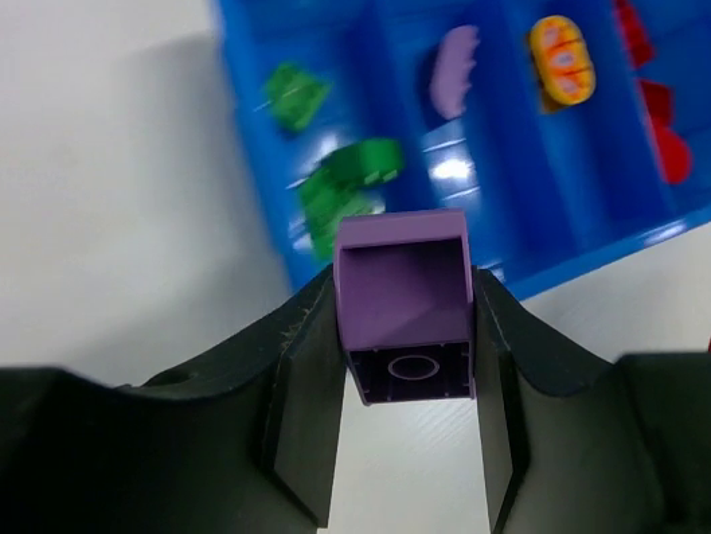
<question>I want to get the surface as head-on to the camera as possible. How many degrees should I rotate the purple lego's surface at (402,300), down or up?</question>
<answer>Turn it down by 7°</answer>
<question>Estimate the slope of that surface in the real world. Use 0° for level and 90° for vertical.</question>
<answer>24°</answer>
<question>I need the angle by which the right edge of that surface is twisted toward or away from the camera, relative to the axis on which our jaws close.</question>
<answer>Away from the camera by 1°</answer>
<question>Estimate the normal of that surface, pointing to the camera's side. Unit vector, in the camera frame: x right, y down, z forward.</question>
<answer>x=-0.13, y=-0.18, z=-0.98</answer>
